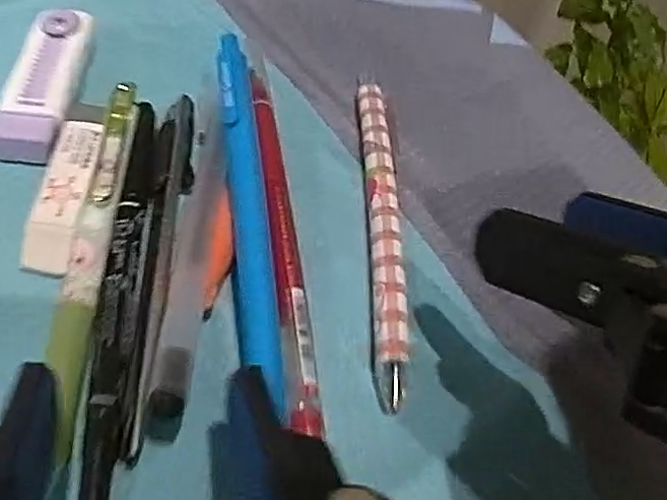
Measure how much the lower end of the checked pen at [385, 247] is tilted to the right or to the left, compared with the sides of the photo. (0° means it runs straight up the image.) 4 degrees to the right
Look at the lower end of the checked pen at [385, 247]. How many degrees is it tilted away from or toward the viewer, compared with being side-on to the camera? 39 degrees toward the viewer
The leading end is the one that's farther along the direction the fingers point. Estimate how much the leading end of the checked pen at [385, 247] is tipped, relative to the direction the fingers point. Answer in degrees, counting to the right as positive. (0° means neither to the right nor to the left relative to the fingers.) 12
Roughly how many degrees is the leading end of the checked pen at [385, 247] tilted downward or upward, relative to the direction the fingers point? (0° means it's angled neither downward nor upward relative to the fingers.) 37 degrees upward
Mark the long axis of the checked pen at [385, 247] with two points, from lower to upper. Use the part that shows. [392, 414] and [367, 81]
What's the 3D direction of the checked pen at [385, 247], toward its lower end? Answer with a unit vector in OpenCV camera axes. (0.01, 0.81, -0.59)
